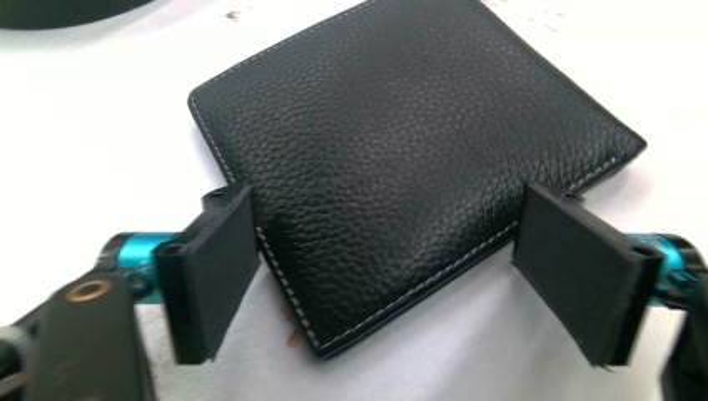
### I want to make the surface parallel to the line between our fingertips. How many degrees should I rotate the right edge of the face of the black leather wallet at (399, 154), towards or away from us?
Turn it 4 degrees away from us.

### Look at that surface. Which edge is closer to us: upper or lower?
Lower.

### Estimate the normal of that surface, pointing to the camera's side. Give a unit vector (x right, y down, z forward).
(-0.07, -0.43, -0.90)

